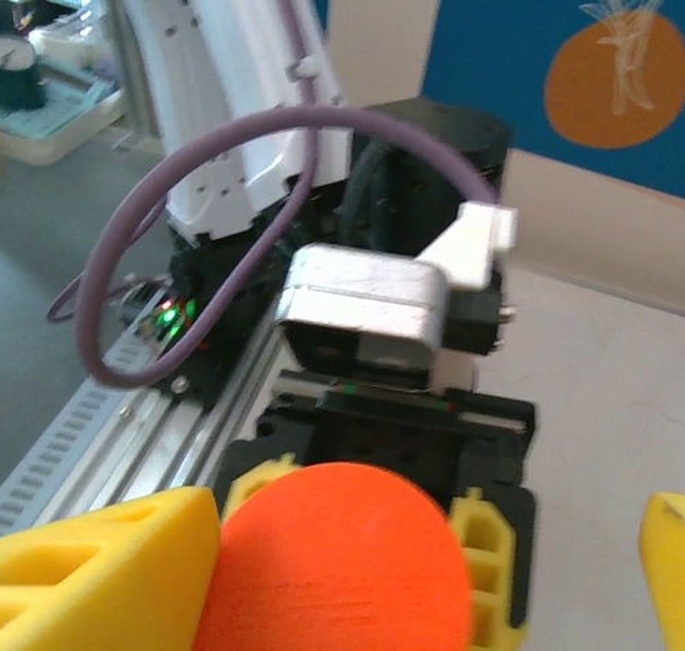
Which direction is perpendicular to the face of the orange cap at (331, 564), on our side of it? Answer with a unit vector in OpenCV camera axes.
(-0.04, -0.55, -0.83)
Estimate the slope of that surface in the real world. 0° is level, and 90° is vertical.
11°
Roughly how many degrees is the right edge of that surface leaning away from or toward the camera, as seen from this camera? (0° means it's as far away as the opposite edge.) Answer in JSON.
{"direction": "toward", "degrees": 4}
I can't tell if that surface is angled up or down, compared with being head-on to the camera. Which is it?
up
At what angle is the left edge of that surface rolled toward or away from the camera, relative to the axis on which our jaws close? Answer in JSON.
{"direction": "toward", "degrees": 5}
